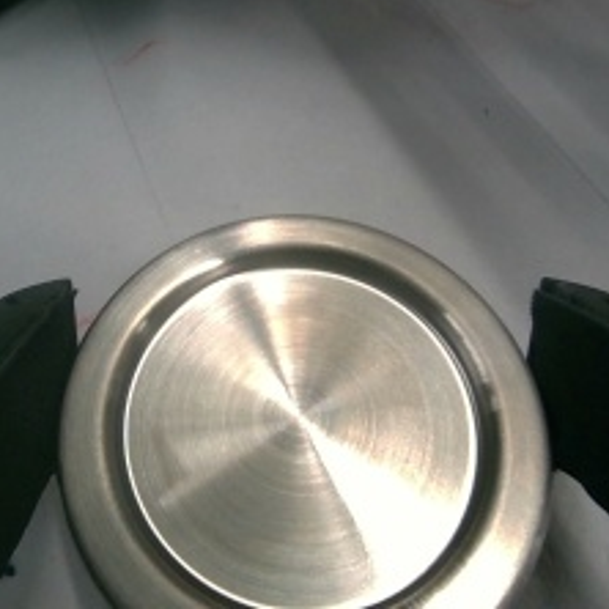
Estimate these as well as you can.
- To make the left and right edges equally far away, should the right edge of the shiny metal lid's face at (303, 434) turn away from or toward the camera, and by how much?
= turn it 3° toward the camera
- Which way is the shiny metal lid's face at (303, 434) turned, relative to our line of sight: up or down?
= up
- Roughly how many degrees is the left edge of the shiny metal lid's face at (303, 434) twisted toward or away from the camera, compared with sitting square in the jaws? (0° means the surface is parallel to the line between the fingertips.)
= 3° away
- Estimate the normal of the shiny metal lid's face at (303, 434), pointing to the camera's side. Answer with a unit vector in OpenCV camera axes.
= x=0.04, y=-0.47, z=-0.88
